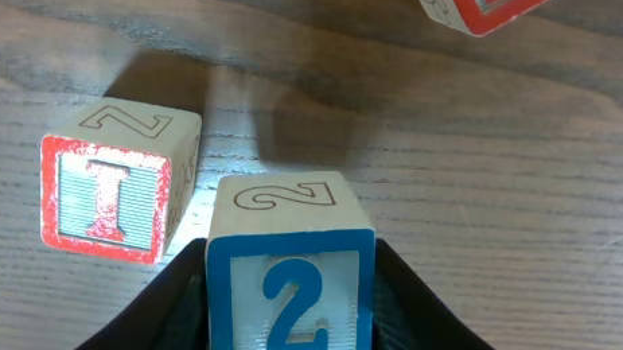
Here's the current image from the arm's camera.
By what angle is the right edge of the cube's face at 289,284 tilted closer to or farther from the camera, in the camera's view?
8 deg farther from the camera
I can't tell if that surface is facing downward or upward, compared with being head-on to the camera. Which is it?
Downward
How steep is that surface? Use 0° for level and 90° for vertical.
13 deg
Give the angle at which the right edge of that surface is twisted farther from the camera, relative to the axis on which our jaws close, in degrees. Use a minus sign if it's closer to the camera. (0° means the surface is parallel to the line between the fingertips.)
6
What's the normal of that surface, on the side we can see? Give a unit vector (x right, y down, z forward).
x=0.16, y=0.28, z=-0.95
